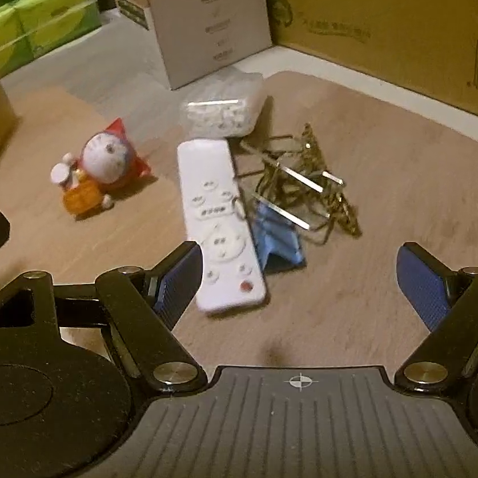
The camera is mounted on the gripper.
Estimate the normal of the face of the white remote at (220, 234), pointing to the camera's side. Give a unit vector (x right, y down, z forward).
x=-0.14, y=-0.59, z=-0.80

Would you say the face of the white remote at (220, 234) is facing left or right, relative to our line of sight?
Left.

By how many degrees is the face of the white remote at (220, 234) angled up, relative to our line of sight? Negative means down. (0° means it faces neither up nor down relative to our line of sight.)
37

